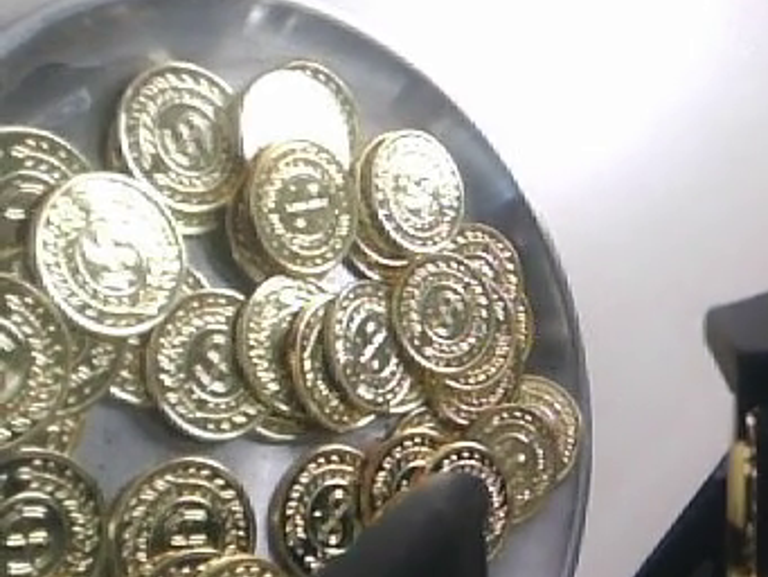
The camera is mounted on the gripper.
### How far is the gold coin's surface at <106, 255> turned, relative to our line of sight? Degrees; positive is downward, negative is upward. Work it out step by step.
Normal (right, down, forward): (0.73, -0.16, -0.66)
Result: -12

